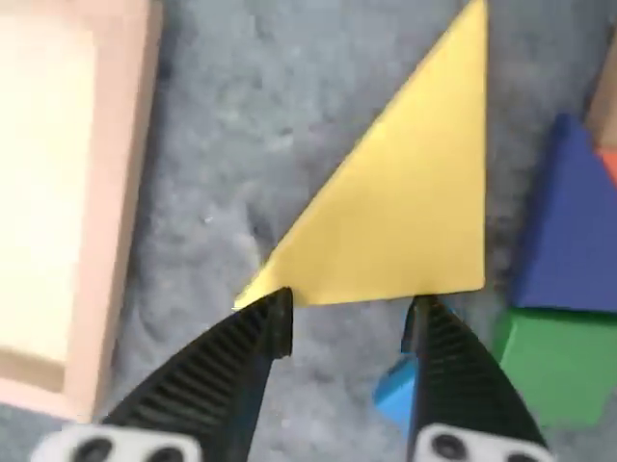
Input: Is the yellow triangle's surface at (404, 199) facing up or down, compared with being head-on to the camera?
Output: Down.
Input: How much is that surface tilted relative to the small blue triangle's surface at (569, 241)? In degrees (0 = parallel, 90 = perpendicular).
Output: 4 degrees.
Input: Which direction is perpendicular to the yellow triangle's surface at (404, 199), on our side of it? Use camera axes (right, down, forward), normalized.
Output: x=-0.04, y=0.40, z=-0.92
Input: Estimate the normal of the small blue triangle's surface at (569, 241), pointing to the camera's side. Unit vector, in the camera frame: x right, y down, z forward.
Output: x=-0.09, y=0.36, z=-0.93
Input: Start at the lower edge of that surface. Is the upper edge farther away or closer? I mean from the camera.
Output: Closer.
